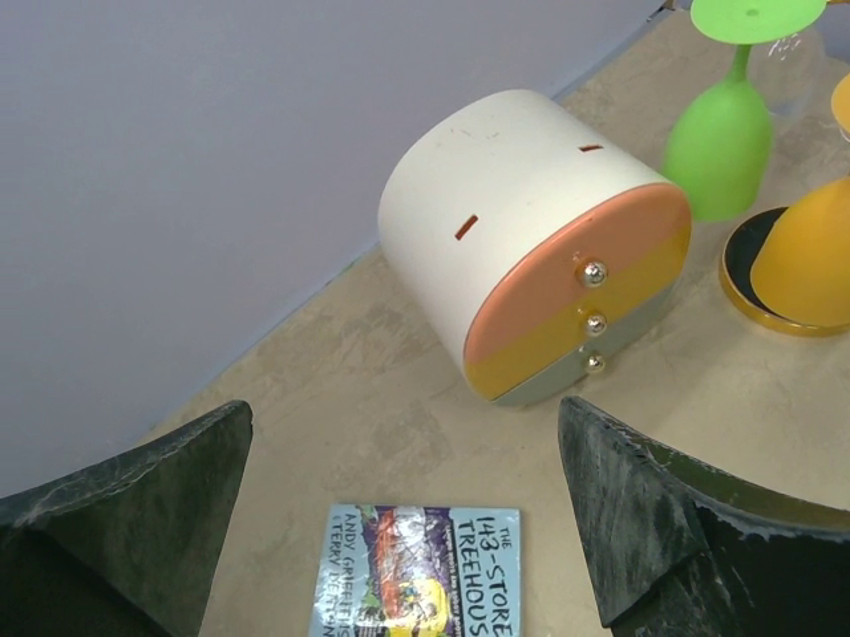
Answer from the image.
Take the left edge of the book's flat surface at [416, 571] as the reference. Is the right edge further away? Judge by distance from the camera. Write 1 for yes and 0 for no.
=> 0
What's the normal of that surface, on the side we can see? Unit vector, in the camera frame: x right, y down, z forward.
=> x=-0.26, y=-0.52, z=-0.81
